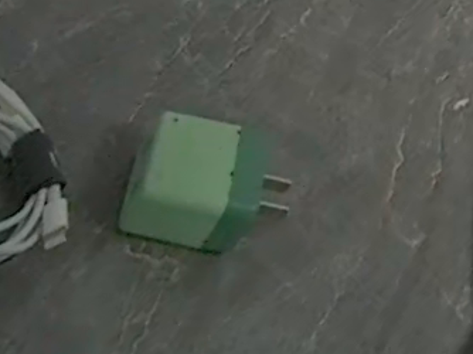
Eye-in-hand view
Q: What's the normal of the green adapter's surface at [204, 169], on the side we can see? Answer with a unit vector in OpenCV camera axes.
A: [0.34, -0.55, -0.76]
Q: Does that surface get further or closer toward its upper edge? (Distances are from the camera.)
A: further
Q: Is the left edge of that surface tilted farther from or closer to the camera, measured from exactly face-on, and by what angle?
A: 23 degrees closer to the camera
